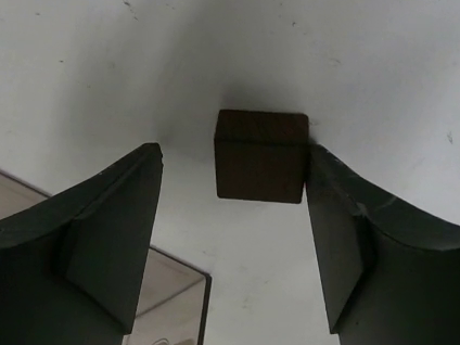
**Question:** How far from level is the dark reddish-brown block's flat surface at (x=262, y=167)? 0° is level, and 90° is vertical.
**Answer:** 2°.

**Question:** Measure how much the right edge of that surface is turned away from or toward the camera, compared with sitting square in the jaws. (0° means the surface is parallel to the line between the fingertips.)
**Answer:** 6° toward.

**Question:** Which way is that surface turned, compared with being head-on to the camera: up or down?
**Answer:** Down.

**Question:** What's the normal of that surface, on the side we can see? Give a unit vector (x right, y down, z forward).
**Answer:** [-0.12, 0.77, -0.63]

